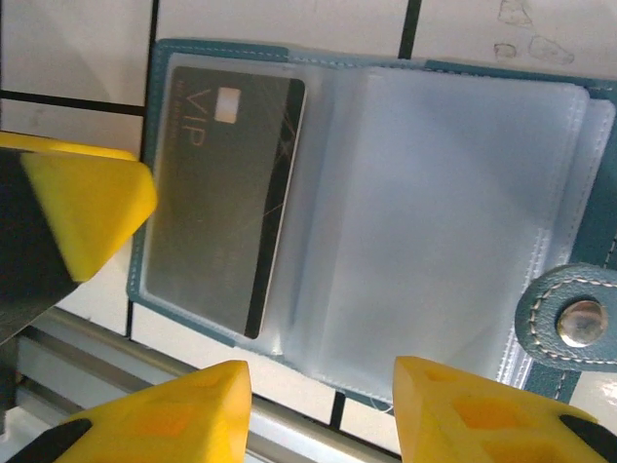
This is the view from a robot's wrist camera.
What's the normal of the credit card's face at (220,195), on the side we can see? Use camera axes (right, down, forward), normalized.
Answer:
(-0.43, 0.07, -0.90)
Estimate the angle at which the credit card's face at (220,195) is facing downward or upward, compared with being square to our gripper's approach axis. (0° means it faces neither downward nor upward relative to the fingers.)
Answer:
up by 22 degrees
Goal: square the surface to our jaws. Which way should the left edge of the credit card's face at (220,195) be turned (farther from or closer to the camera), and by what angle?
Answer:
turn it closer to the camera by 24 degrees
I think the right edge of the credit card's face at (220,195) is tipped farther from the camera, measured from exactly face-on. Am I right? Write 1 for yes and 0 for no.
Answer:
0
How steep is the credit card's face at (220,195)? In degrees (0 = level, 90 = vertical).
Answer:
1 degree
